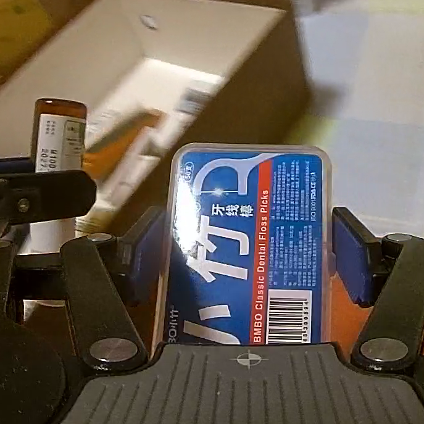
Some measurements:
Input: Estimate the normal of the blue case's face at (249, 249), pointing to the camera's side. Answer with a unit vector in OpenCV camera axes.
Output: [-0.16, -0.26, -0.95]
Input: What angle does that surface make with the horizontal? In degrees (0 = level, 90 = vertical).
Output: 20 degrees
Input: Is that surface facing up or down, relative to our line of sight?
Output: up
